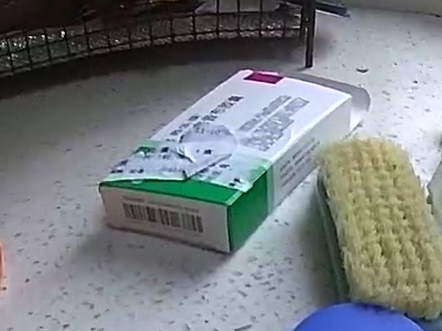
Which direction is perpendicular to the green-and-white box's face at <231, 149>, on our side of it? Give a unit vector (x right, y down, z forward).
(-0.05, -0.83, -0.56)
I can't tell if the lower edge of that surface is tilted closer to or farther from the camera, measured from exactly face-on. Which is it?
Closer to the camera
